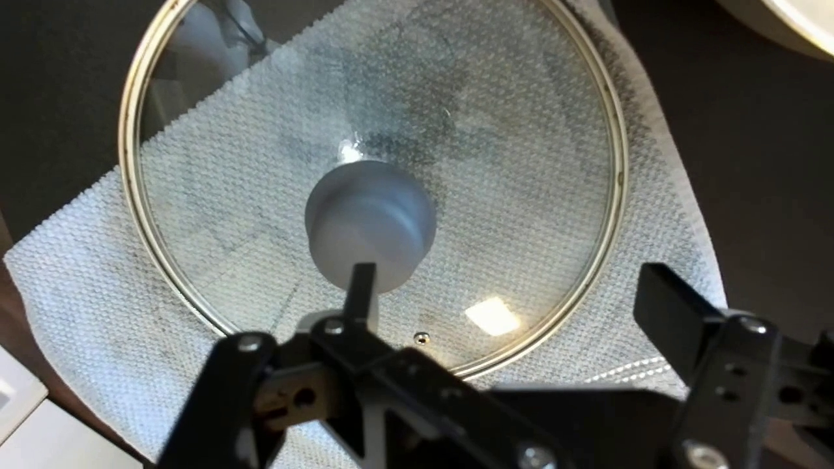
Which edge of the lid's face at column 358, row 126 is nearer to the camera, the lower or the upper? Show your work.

Normal (right, down, forward): (-0.03, 0.46, -0.89)
Result: upper

